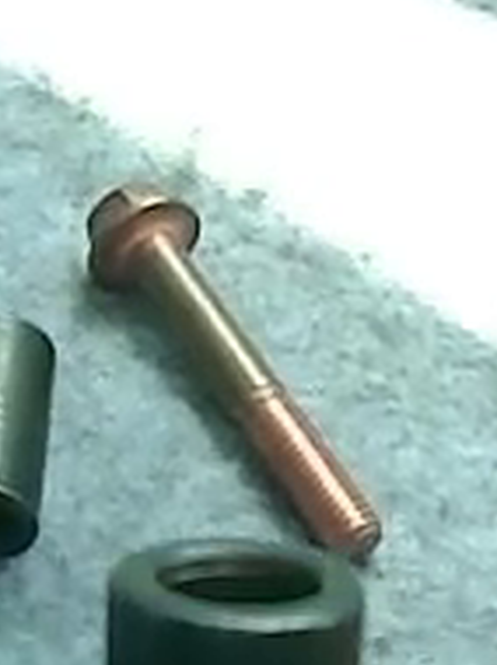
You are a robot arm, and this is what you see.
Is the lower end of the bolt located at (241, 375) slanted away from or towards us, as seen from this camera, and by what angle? 30 degrees towards us.
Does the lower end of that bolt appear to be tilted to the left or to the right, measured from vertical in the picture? To the right.
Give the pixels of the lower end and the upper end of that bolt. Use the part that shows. (370, 553) and (108, 192)
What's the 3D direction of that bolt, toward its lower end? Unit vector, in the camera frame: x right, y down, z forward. (0.51, 0.69, -0.51)
